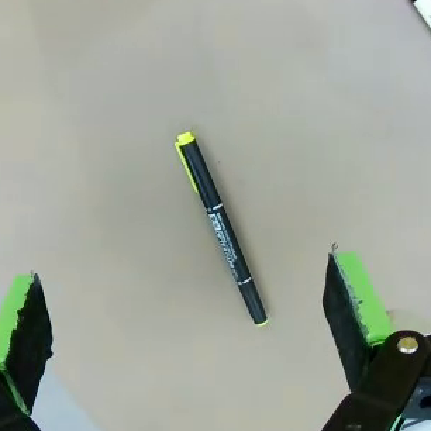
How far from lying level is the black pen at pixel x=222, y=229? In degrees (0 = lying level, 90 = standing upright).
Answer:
0 degrees
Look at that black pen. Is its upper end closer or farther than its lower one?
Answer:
closer
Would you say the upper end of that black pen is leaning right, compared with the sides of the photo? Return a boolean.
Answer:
false
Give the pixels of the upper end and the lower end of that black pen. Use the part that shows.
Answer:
x=181, y=133 and x=263, y=325
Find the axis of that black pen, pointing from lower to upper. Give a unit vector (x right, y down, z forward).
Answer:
[-0.38, -0.89, -0.26]
